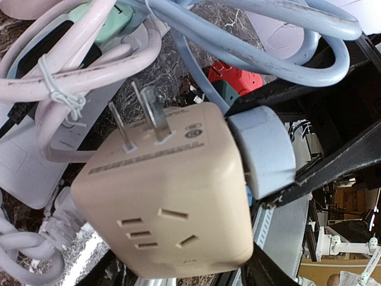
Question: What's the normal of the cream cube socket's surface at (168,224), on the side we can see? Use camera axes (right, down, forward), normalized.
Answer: [0.00, 0.45, -0.89]

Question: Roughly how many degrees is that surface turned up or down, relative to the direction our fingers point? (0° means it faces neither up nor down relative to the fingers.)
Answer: 3 deg down

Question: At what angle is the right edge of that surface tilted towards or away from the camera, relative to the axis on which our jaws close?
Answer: 1 deg towards

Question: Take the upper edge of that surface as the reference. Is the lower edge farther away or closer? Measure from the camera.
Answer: farther away

